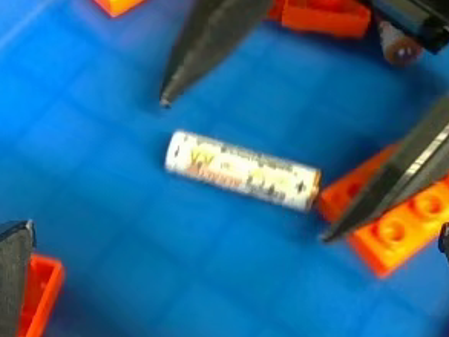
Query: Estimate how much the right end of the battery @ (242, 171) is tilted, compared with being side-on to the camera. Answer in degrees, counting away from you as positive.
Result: -7
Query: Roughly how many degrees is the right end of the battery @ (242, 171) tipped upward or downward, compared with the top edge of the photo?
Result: down by 17 degrees
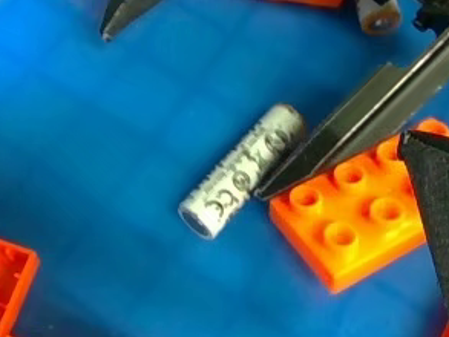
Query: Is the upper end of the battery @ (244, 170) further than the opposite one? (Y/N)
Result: Y
